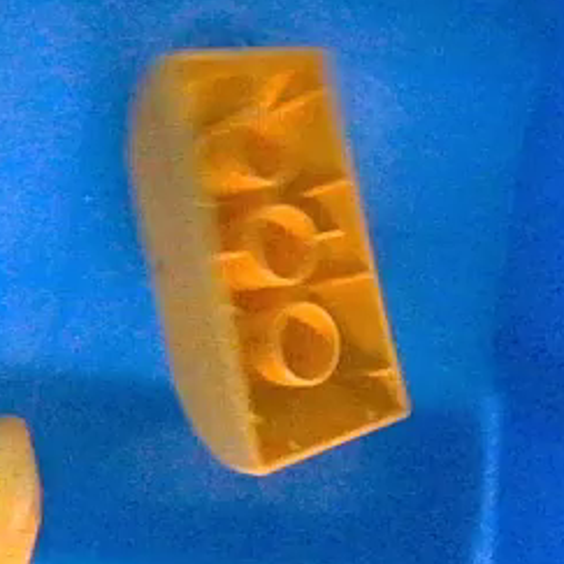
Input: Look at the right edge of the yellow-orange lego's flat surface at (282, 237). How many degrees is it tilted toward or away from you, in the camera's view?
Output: 17° away from me.
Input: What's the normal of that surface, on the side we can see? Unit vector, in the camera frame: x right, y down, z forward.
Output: [0.29, 0.04, -0.96]
